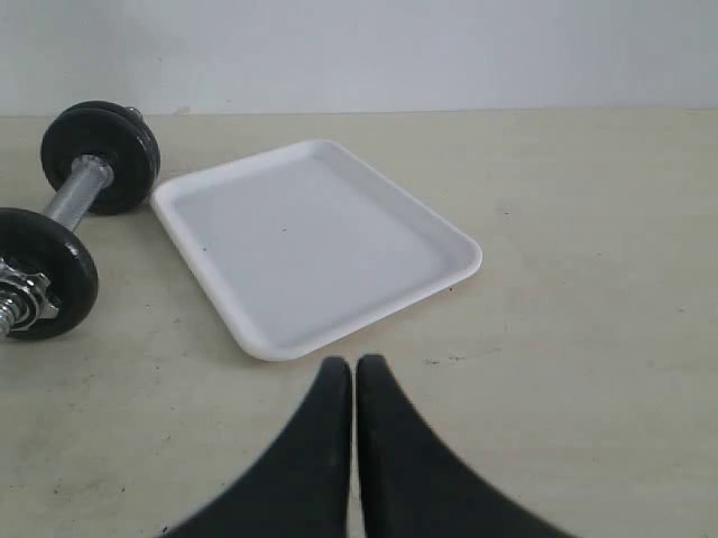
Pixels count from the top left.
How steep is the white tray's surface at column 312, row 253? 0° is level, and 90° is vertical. 0°
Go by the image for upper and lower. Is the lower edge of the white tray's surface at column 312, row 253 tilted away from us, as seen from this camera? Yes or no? no
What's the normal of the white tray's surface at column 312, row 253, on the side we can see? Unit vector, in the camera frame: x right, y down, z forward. x=-0.02, y=-0.78, z=-0.63
